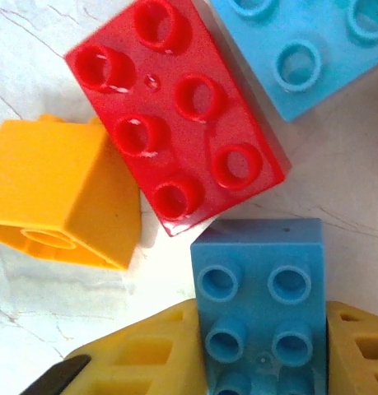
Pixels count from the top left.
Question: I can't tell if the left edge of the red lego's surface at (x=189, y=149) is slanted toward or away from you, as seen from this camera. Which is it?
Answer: away

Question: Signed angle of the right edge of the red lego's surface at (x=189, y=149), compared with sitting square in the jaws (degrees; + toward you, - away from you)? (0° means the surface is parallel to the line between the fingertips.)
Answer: 9

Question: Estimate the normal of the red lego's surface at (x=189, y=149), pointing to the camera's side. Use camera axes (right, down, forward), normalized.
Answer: [-0.36, 0.24, -0.90]

